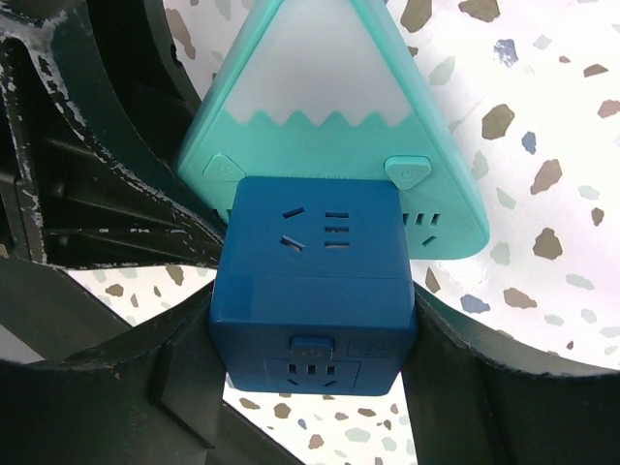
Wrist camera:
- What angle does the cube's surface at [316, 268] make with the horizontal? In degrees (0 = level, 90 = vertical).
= 62°
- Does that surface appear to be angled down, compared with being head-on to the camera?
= no
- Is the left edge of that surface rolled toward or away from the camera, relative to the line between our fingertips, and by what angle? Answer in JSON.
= {"direction": "toward", "degrees": 1}
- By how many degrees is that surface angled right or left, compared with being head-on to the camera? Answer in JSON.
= {"direction": "right", "degrees": 1}
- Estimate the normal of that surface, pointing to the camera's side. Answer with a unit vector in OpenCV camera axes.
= [0.00, -0.64, -0.77]
